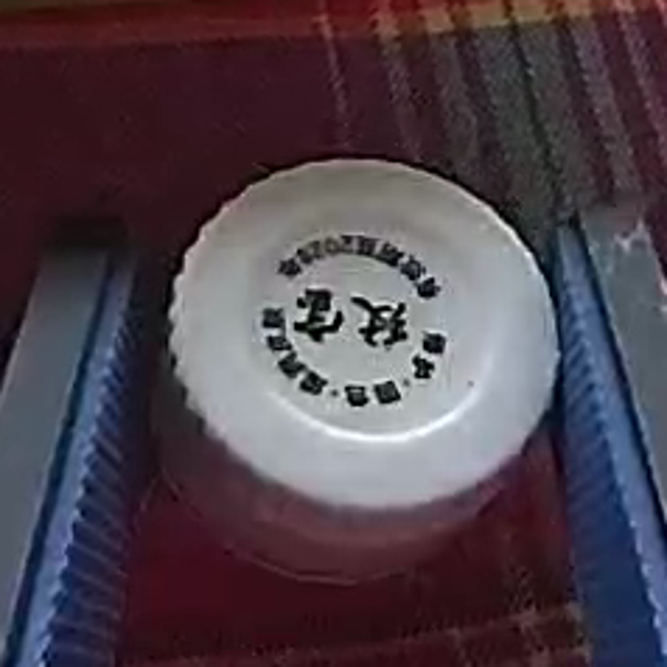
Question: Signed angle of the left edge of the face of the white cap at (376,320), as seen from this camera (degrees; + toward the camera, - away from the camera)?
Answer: 8

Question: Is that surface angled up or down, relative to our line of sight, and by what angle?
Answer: up by 21 degrees

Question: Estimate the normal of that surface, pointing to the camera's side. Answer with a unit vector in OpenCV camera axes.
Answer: (0.10, -0.35, -0.93)

